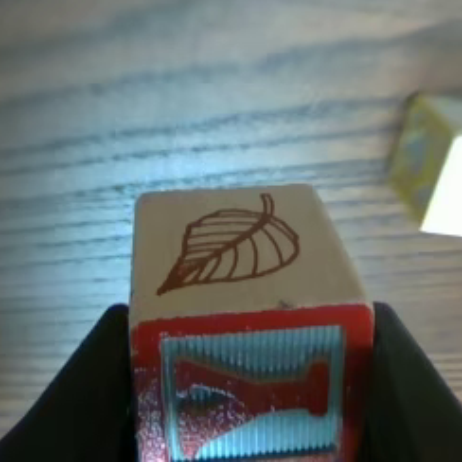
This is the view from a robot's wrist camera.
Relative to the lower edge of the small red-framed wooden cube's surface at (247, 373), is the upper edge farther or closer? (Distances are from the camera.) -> closer
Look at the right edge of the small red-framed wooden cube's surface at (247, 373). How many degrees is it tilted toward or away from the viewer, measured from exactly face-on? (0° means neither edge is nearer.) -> 7° away
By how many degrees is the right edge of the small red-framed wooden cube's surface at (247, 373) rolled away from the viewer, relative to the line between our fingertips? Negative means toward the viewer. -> 5
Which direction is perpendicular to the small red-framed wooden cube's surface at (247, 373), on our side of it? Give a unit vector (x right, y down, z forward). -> [0.08, 0.44, -0.90]
